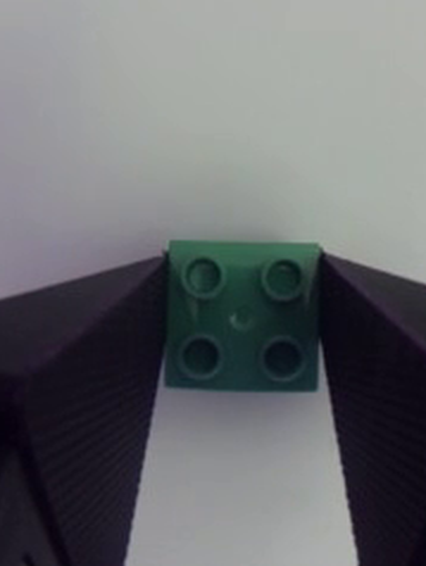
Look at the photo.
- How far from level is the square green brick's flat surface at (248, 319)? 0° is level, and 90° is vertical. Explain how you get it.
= Normal (right, down, forward): (-0.10, 0.12, -0.99)
Up: (-0.09, -0.06, -0.99)
Result: 11 degrees
